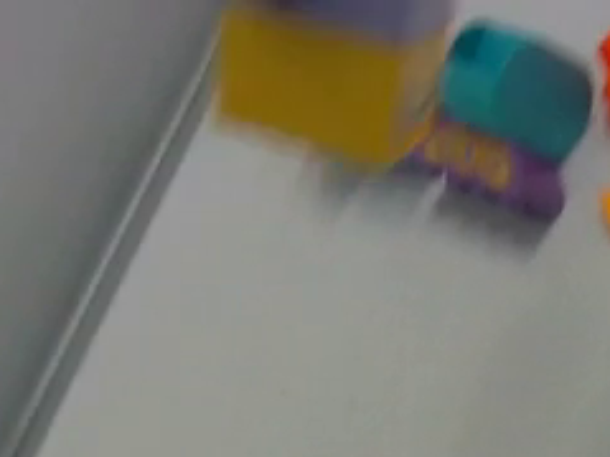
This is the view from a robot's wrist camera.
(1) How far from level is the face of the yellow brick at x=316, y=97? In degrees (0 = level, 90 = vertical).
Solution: 54 degrees
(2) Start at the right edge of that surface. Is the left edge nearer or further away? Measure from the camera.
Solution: Further away
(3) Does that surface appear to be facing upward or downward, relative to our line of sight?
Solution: Downward
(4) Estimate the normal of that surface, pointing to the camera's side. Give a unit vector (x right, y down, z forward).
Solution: x=-0.29, y=0.25, z=-0.92
